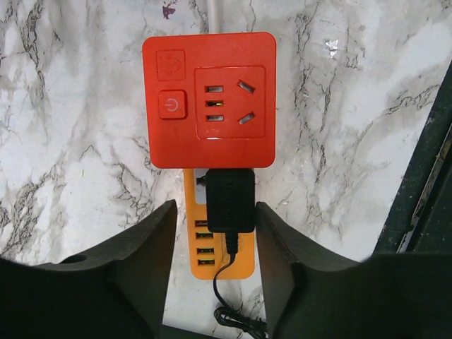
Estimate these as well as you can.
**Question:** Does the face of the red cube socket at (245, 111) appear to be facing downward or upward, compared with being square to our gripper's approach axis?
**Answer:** up

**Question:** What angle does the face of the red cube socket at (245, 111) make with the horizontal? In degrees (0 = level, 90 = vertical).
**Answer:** 2°

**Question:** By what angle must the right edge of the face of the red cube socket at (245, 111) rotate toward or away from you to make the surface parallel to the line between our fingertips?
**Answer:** turn it 3° away from me

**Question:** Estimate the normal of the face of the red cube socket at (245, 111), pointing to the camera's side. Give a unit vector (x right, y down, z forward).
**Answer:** [-0.07, 0.21, -0.98]

